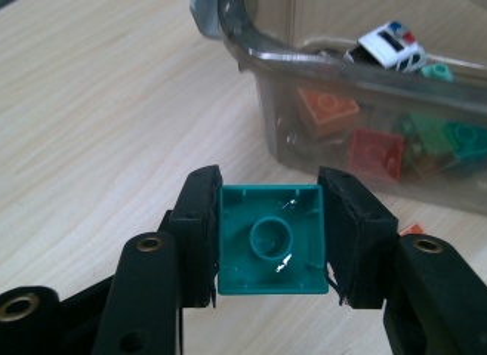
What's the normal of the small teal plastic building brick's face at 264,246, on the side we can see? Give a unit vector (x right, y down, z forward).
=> [0.06, -0.27, -0.96]
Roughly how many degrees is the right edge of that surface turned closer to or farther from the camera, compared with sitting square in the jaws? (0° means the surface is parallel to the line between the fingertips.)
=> Farther by 3°.
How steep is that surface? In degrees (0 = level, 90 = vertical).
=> 9°.
